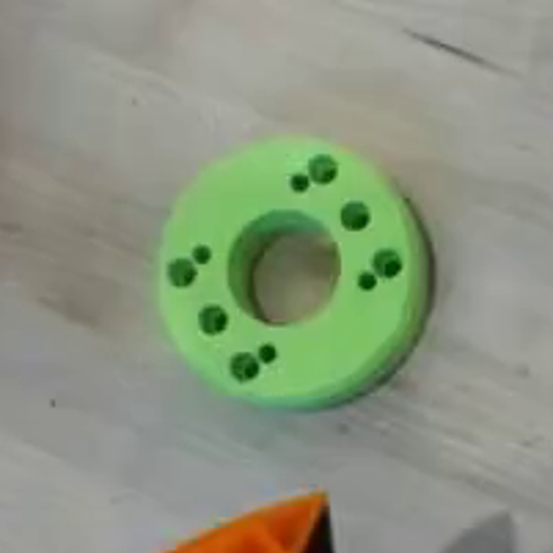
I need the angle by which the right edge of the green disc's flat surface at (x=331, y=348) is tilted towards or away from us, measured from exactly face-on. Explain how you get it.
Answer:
Normal (right, down, forward): x=-0.34, y=-0.25, z=-0.91
Result: 17 degrees towards us.
